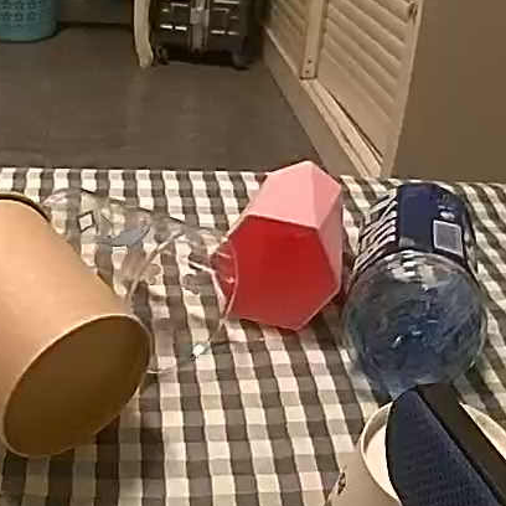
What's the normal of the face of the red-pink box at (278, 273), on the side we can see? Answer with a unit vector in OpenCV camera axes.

x=-0.19, y=0.40, z=-0.90

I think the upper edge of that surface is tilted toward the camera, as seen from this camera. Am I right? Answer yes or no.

Yes.

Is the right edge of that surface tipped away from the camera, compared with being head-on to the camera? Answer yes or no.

No.

